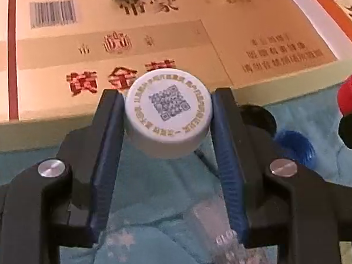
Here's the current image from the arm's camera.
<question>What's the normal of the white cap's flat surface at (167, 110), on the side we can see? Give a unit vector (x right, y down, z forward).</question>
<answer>[0.10, -0.32, -0.94]</answer>
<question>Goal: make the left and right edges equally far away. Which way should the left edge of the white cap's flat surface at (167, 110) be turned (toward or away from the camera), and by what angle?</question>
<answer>turn it away from the camera by 5°</answer>
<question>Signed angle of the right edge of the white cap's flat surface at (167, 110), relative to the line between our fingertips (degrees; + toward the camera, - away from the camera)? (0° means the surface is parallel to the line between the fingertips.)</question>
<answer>-4</answer>
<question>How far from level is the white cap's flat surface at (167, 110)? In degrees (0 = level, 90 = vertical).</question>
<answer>12°</answer>
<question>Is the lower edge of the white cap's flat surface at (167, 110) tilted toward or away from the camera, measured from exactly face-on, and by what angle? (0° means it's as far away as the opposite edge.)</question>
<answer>toward by 22°</answer>
